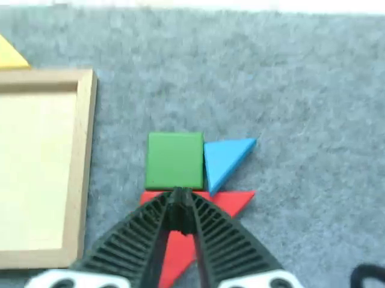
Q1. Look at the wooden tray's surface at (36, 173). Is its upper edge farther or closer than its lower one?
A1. Farther.

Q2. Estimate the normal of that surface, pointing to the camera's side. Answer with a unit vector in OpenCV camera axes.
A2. [-0.02, -0.24, -0.97]

